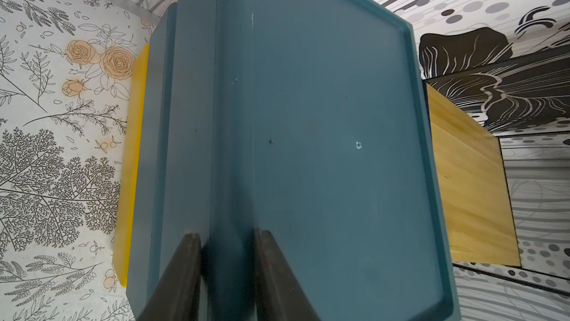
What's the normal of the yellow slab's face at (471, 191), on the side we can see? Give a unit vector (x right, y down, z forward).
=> x=0.71, y=-0.04, z=-0.70
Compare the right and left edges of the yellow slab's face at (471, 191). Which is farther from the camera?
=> The right edge.
